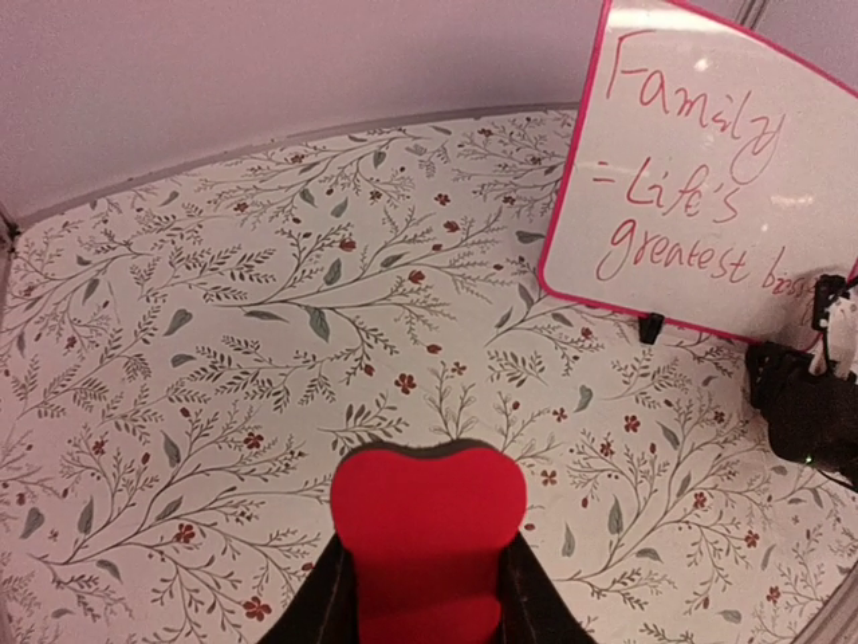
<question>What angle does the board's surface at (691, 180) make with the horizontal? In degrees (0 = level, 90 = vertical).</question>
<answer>64°.</answer>
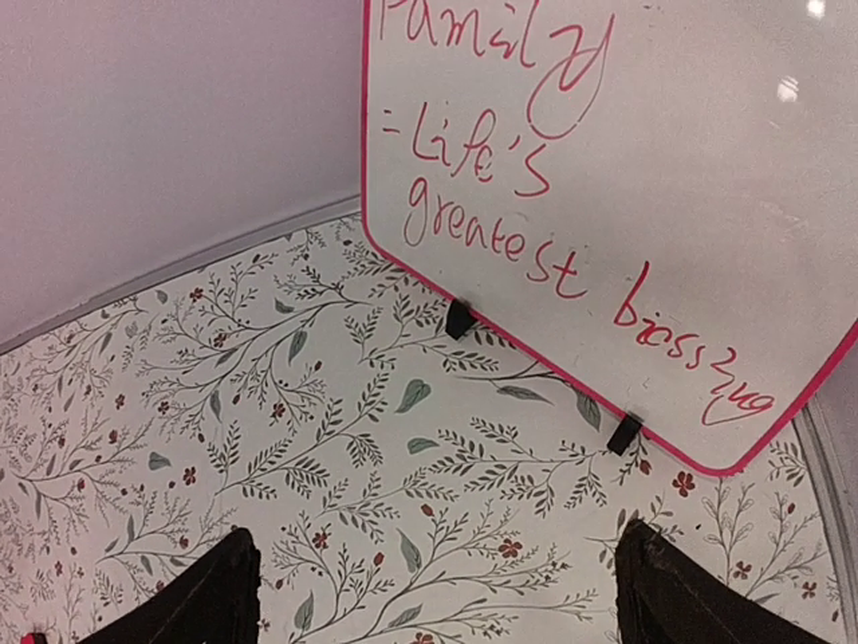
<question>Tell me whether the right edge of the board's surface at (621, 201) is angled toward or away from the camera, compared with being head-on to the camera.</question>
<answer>Toward the camera.</answer>
